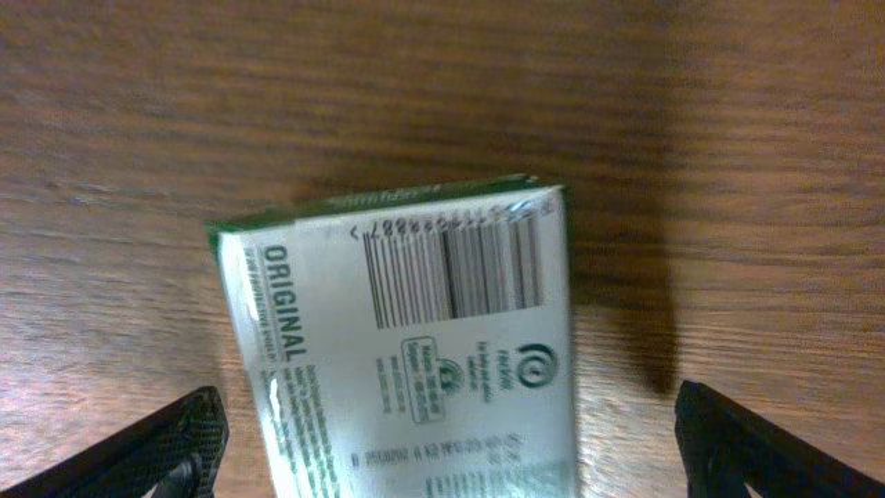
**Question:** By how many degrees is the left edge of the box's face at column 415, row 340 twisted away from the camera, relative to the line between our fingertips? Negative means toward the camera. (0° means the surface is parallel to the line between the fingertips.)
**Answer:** -2

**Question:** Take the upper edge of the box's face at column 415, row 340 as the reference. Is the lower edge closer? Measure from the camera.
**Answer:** No

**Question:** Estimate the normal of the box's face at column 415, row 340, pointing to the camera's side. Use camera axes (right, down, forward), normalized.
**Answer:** x=0.04, y=0.22, z=-0.97

